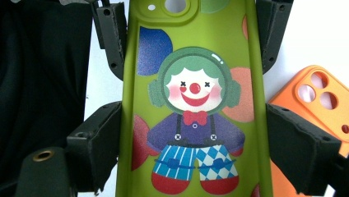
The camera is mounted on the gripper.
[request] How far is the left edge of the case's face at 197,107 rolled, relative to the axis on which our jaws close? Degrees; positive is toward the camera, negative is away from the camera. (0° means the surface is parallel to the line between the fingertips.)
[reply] 0
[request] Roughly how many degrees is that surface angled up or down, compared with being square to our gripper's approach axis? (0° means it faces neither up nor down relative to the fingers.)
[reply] up by 31°
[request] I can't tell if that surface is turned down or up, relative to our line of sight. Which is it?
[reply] up
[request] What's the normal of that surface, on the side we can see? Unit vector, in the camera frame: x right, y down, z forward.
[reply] (0.00, -0.22, -0.98)
